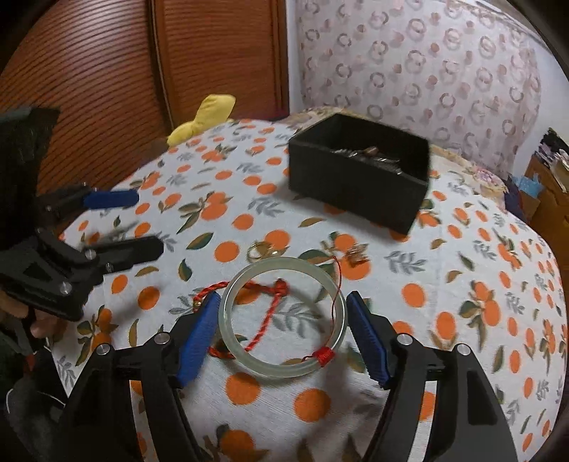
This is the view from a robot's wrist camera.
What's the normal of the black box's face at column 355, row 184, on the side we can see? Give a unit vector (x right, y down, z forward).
x=-0.54, y=0.63, z=-0.56
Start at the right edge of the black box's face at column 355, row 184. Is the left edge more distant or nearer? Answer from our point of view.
More distant
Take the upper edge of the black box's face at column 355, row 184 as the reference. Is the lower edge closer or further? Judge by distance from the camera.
Further
